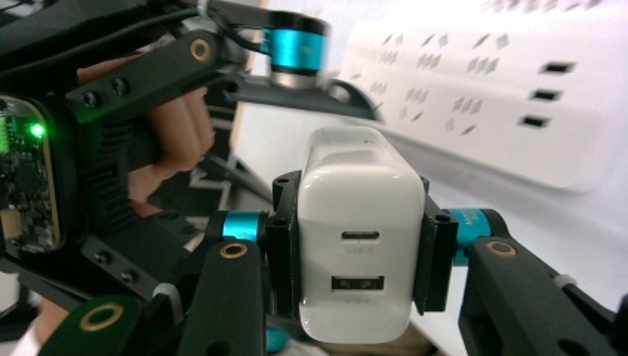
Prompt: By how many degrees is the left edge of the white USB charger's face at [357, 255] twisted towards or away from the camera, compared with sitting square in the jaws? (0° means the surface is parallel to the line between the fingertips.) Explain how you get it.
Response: Normal (right, down, forward): [-0.02, 0.28, -0.96]
Line between the fingertips: [1.00, 0.01, 0.01]
Result: 1 degree away from the camera.

